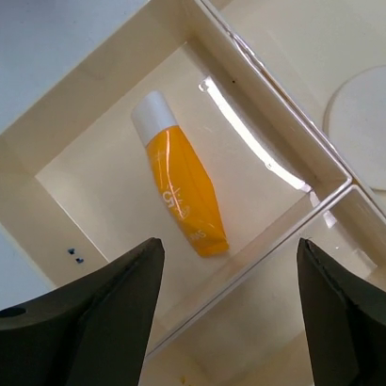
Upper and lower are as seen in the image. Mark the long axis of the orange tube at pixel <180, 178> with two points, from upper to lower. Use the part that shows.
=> <144, 94> and <215, 256>
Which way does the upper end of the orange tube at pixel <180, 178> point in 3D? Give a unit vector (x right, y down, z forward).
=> (-0.40, -0.91, 0.08)
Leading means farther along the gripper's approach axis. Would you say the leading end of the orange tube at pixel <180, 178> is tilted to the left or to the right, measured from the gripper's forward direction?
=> Left
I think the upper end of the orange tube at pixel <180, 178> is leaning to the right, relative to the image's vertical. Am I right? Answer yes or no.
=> No
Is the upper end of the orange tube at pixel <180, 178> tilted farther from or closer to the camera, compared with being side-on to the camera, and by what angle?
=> Farther by 8°
